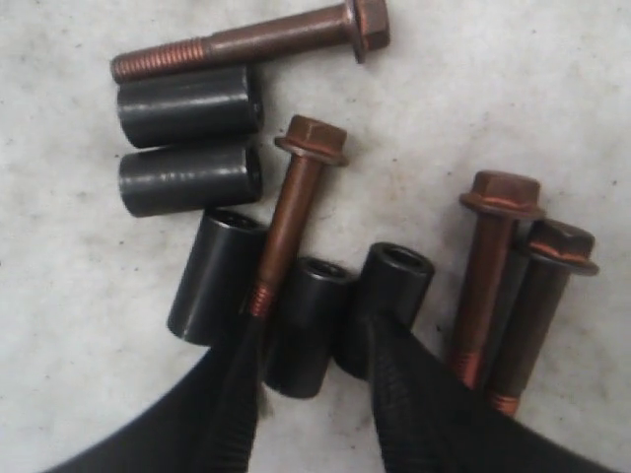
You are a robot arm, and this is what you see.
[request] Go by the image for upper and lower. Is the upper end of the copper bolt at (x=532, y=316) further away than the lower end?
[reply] no
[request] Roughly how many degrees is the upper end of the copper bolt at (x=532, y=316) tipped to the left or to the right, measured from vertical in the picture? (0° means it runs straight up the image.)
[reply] 21 degrees right
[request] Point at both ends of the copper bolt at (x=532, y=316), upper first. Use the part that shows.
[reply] (x=567, y=225) and (x=497, y=409)
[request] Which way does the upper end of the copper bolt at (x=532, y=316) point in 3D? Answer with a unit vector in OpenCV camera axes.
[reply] (0.21, -0.92, -0.32)
